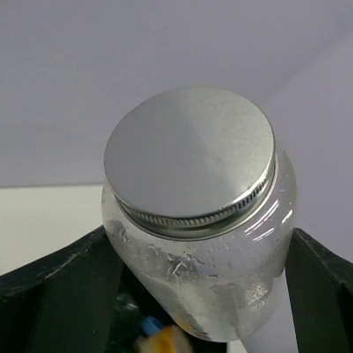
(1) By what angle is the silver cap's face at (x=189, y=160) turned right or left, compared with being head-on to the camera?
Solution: Left by 14°.
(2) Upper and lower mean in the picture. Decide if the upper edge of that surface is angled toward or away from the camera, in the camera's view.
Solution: Away.
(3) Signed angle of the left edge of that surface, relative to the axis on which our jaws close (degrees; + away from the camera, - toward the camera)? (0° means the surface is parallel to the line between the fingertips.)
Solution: 7
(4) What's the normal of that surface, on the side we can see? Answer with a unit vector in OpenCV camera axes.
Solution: [-0.23, -0.54, -0.81]
